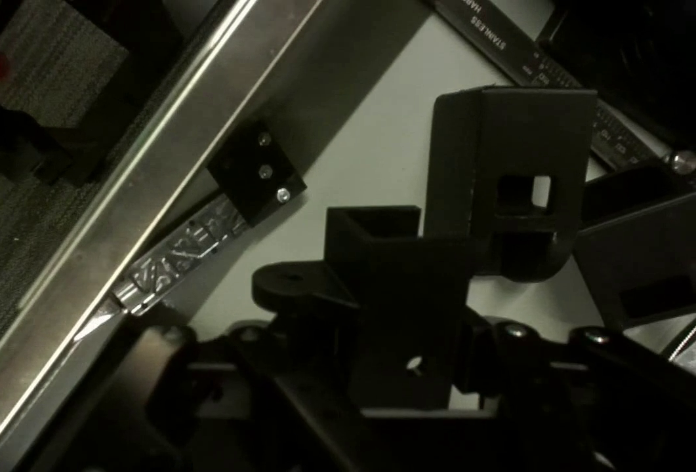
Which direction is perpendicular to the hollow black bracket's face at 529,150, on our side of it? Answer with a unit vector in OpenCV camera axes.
(0.23, 0.23, -0.95)
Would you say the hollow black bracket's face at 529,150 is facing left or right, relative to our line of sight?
right
